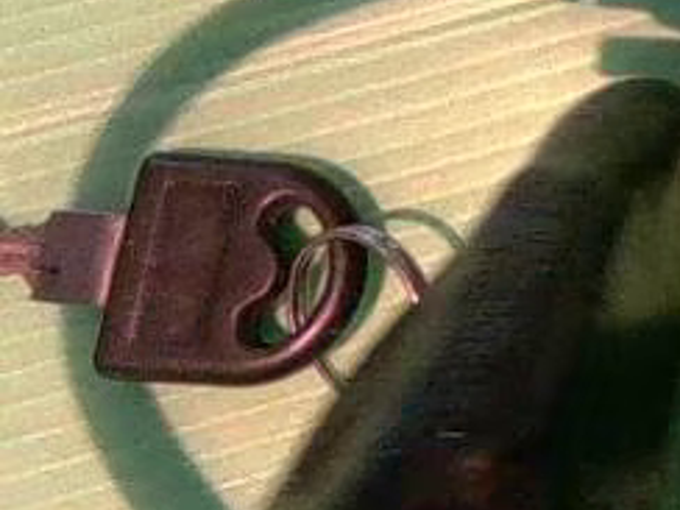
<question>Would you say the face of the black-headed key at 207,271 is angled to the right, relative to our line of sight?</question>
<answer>no</answer>
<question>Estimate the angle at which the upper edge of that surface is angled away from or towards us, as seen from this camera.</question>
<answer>8° away</answer>
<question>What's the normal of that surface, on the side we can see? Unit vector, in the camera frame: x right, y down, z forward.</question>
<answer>x=-0.34, y=-0.13, z=-0.93</answer>
